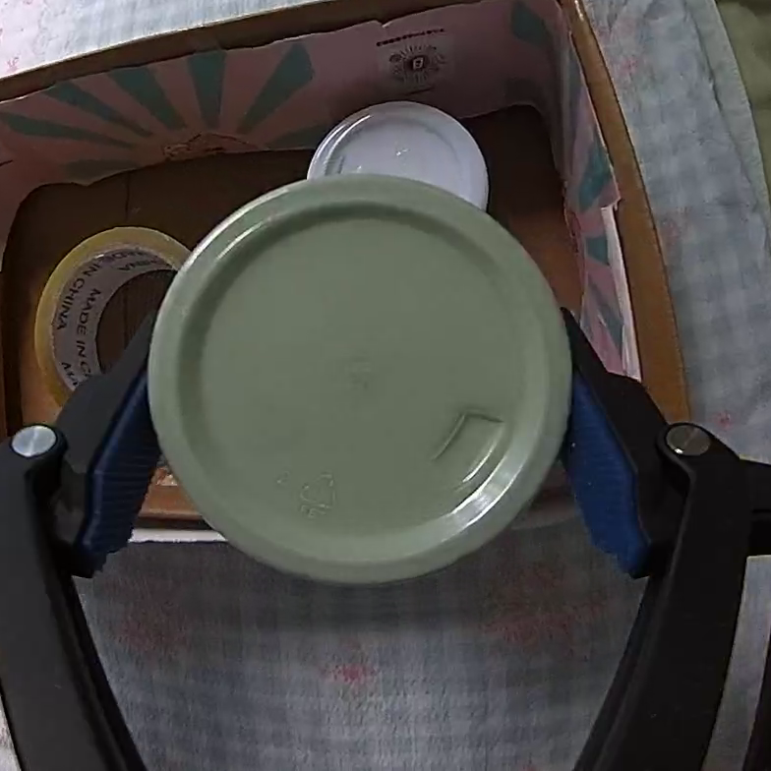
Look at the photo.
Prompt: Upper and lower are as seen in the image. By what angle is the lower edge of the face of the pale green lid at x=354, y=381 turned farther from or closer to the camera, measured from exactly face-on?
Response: 2° closer.

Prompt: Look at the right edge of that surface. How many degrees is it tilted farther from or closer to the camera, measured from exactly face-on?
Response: 0°.

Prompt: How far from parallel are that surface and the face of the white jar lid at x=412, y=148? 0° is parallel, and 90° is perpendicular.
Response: 14°.

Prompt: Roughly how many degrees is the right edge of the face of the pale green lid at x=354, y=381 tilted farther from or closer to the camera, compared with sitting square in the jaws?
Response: 0°.

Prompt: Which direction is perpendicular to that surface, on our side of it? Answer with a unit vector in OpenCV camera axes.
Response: [0.05, -0.02, -1.00]

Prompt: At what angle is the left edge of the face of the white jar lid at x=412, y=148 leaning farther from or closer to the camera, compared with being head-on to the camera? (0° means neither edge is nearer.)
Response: 9° farther.

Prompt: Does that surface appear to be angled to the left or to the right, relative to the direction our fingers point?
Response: Left.

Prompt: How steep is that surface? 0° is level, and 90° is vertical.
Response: 3°.

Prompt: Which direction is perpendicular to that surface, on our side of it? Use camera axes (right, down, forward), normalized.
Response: [-0.18, -0.01, -0.98]

